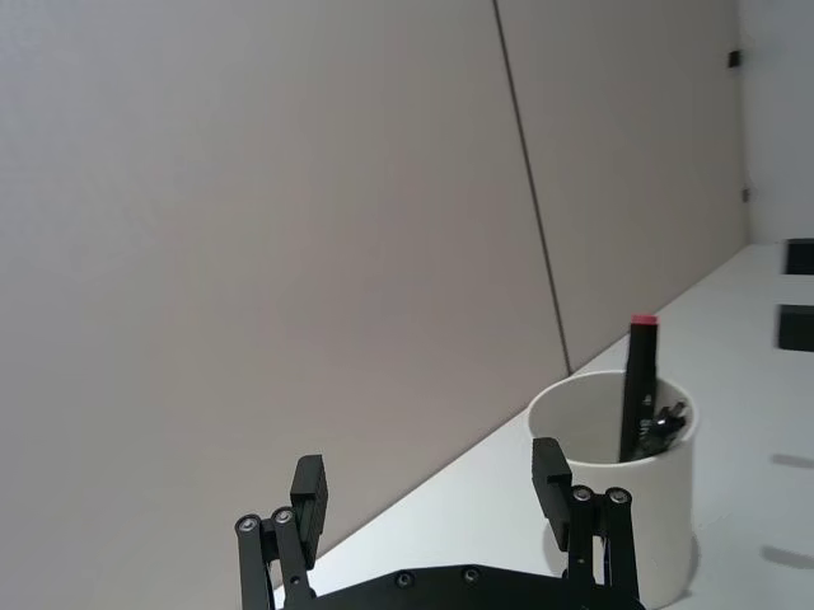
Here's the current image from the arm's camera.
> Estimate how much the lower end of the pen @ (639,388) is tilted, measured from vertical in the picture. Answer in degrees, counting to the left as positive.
7
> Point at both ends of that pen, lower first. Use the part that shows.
(629,463) and (648,315)
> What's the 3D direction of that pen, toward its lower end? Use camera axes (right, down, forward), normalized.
(-0.10, 0.99, 0.07)
